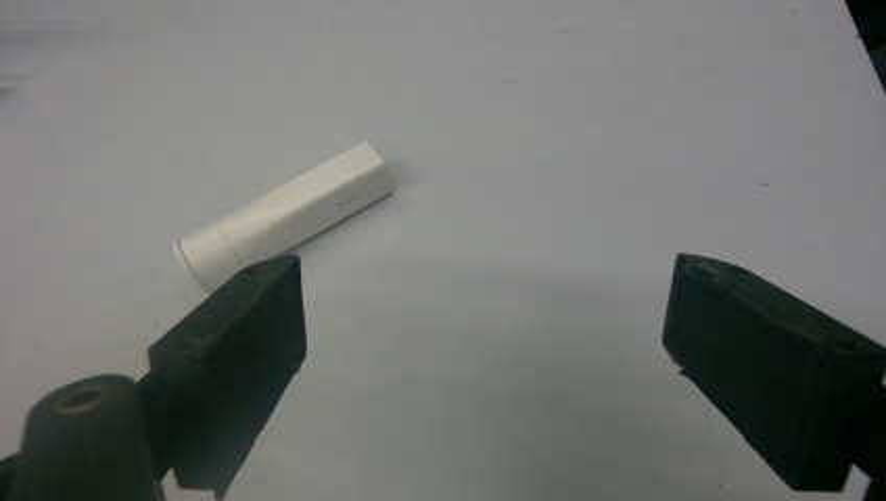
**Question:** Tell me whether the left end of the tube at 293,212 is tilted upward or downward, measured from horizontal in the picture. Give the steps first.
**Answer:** Ends: left 187,268; right 388,161
Result: Down

